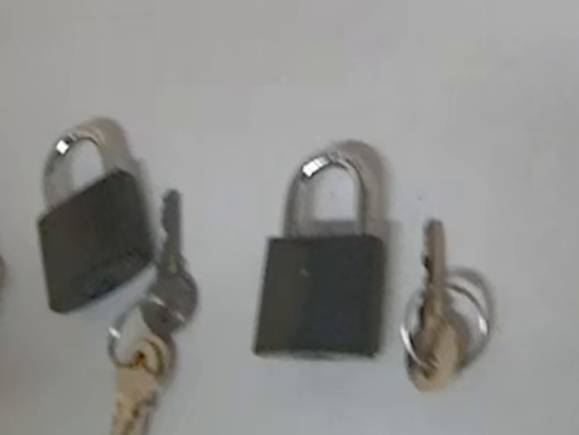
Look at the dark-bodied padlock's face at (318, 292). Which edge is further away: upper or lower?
the upper edge
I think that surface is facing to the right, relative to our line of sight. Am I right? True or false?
false
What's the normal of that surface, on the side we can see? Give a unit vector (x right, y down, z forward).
[-0.46, -0.25, -0.85]
